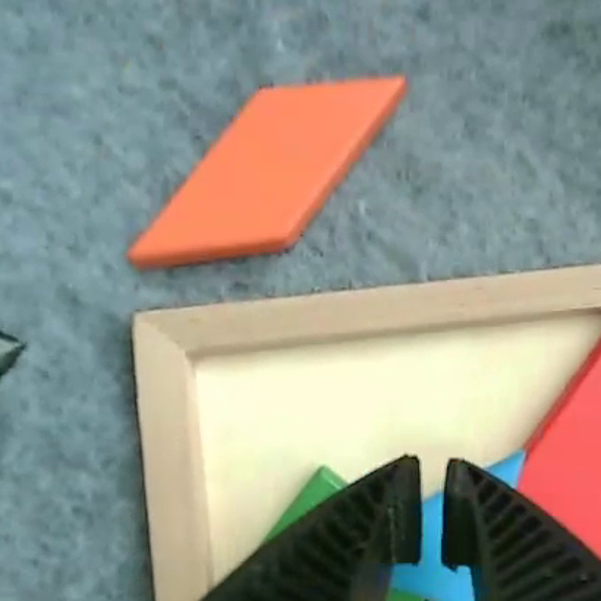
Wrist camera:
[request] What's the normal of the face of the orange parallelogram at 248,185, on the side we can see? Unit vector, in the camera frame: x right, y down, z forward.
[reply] [-0.09, -0.18, -0.98]
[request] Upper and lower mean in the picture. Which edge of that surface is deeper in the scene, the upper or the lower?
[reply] upper
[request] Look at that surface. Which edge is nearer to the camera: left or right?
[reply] right
